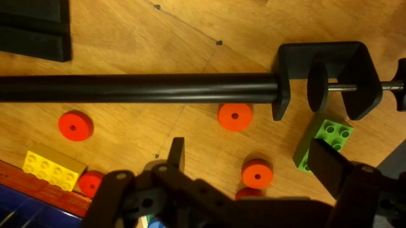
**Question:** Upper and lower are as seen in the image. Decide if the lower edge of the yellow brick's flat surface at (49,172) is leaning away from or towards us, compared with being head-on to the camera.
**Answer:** Away from us

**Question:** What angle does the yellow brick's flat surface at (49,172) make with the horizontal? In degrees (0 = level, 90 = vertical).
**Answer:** 4°

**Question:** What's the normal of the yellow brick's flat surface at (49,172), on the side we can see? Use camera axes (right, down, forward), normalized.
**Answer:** (-0.03, 0.32, -0.95)

